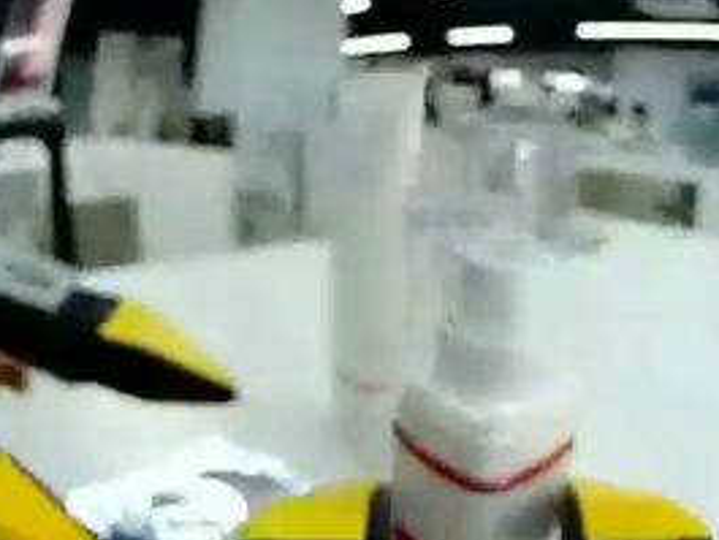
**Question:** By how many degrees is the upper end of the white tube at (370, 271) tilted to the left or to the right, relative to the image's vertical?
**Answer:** to the right by 3°

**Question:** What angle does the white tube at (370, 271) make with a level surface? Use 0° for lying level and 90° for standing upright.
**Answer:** 88°

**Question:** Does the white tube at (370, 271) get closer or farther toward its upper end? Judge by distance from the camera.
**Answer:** closer

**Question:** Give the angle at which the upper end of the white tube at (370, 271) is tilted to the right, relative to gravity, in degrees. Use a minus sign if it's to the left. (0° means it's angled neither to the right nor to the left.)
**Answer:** 1

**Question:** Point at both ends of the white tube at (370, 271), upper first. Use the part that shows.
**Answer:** (385, 66) and (364, 475)

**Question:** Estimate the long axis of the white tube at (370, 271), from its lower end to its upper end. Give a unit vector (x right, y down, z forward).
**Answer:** x=0.05, y=-0.97, z=-0.25

